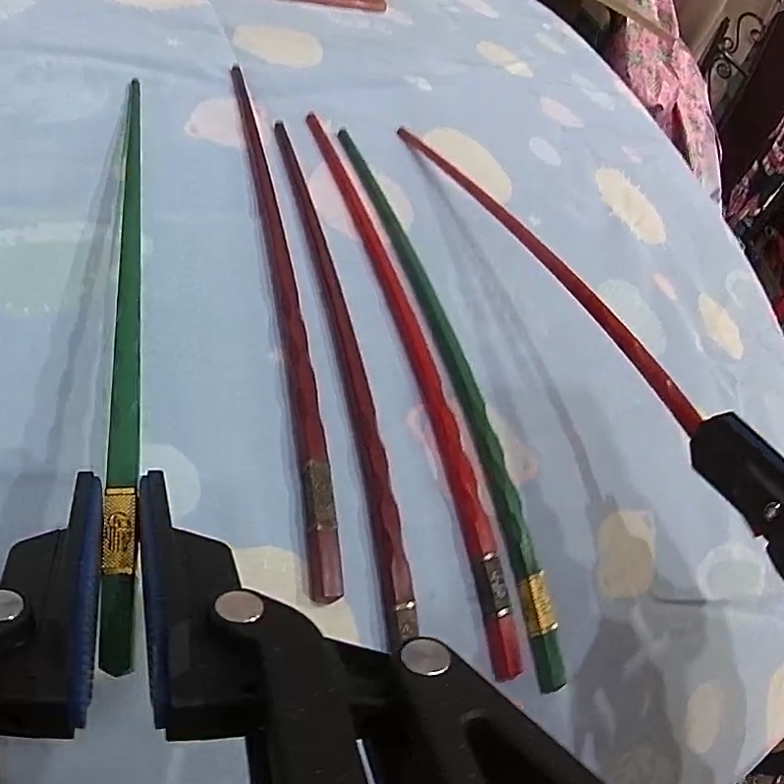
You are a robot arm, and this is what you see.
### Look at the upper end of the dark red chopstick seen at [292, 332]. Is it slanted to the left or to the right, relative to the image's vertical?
left

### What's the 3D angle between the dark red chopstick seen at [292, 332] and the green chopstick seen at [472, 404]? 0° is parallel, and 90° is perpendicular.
8 degrees

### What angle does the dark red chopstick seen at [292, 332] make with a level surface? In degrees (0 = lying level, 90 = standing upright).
0 degrees

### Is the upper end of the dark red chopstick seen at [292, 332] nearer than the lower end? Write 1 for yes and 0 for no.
0

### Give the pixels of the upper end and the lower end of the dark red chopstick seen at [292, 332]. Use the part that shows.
[233, 66] and [327, 602]

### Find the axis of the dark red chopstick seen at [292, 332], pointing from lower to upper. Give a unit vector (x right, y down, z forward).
[-0.22, -0.88, 0.42]

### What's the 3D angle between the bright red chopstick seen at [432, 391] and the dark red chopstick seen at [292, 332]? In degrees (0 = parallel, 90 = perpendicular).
6 degrees

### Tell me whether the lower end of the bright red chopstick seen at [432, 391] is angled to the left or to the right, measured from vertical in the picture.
right

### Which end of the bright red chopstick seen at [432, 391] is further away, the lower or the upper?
upper

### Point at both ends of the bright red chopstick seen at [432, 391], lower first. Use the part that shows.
[510, 679] and [310, 115]

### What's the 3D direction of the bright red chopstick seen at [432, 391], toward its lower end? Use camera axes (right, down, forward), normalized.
[0.31, 0.88, -0.36]

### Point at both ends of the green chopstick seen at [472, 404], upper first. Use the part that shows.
[340, 131] and [554, 691]

